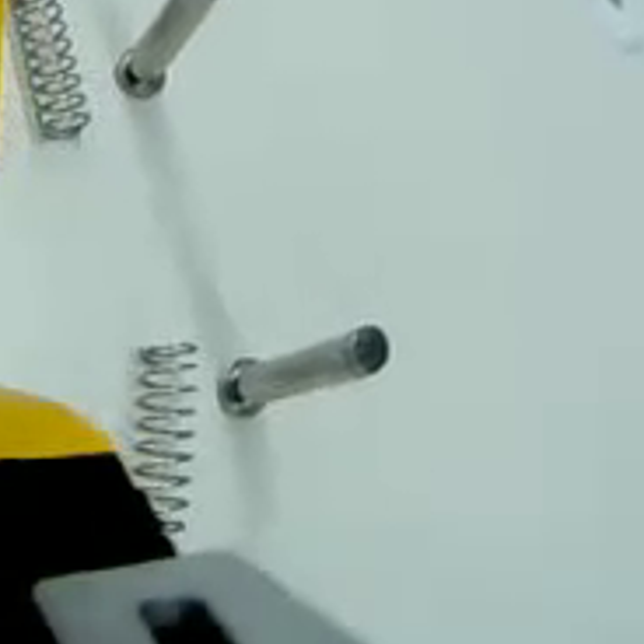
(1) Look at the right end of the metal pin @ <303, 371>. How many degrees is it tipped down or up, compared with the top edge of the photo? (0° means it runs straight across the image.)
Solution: Up by 16°.
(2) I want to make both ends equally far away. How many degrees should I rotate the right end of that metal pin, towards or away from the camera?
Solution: Turn it away from the camera by 55°.
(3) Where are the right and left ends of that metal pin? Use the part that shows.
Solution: <388, 345> and <217, 394>
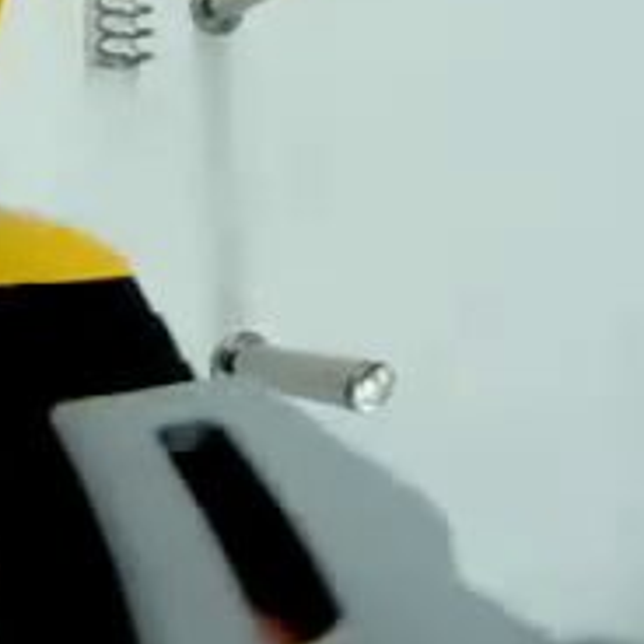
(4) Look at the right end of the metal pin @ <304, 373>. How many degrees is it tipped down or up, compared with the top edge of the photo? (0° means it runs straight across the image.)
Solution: Down by 14°.
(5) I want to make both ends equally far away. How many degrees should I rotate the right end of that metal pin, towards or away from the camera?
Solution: Turn it away from the camera by 53°.
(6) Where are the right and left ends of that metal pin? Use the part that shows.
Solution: <392, 393> and <216, 348>
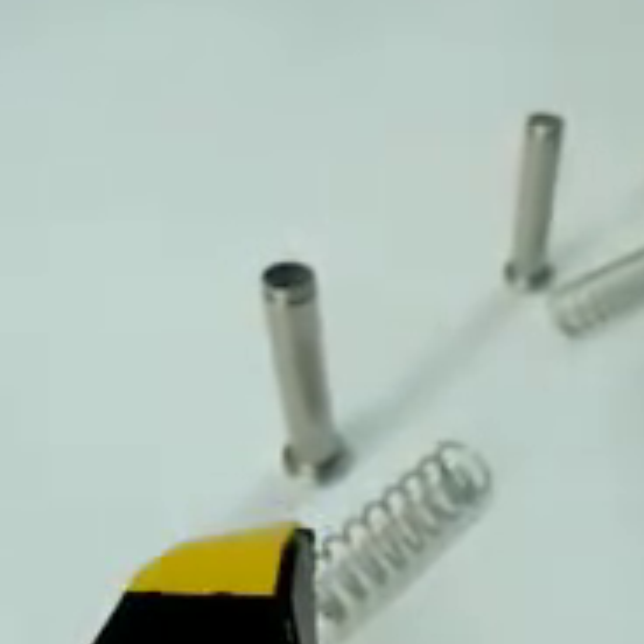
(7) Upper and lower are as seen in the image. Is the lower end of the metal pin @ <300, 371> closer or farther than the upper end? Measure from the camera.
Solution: Farther.
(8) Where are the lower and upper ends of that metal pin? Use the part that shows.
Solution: <319, 478> and <285, 263>
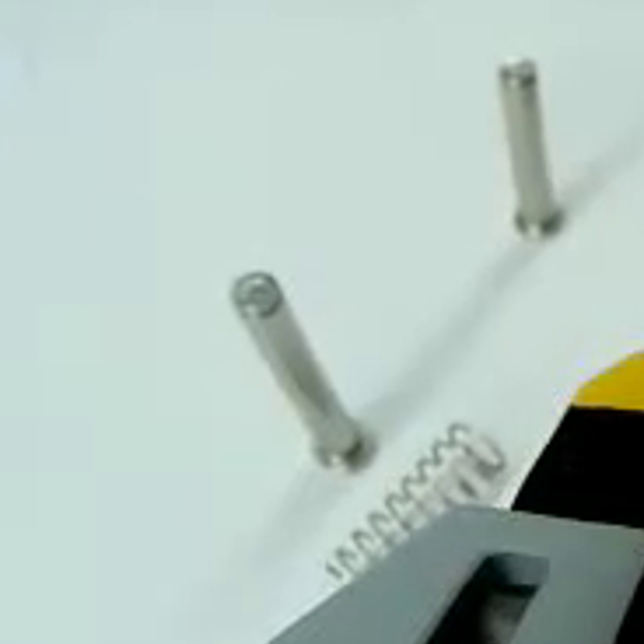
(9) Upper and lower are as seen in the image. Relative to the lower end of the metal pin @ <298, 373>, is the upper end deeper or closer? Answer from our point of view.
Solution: Closer.
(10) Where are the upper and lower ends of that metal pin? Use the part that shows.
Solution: <246, 275> and <357, 468>
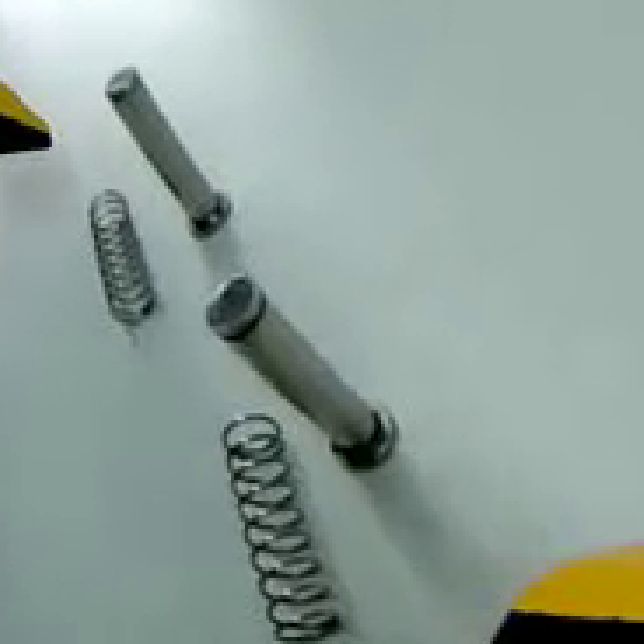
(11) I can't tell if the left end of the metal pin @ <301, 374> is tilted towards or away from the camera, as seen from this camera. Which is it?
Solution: Towards.
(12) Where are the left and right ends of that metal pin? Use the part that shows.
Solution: <219, 289> and <389, 455>
